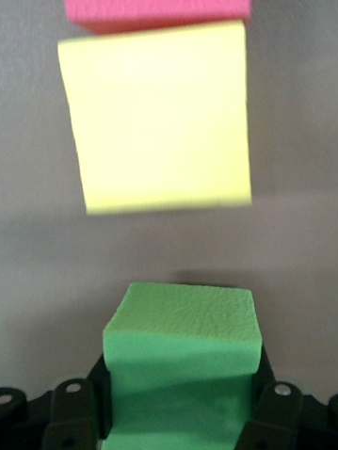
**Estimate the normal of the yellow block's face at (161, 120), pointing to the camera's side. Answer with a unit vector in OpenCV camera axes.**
[-0.16, 0.36, -0.92]

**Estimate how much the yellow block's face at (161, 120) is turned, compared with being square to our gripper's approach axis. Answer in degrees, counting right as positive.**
-4

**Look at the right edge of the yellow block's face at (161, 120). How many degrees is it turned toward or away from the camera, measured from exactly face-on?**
toward by 10 degrees

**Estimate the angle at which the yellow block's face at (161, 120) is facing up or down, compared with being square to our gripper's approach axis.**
down by 17 degrees

